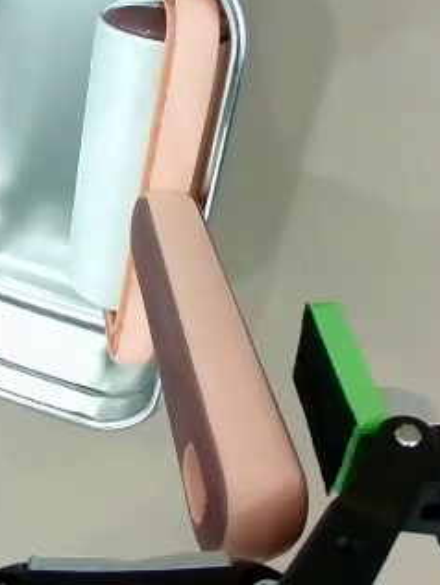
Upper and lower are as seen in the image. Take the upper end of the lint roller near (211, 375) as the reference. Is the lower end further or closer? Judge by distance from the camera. closer
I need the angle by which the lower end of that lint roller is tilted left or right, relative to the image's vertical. right by 18 degrees
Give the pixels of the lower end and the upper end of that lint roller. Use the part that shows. (269, 558) and (152, 191)
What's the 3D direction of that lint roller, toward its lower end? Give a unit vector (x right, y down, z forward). x=0.25, y=0.64, z=-0.72
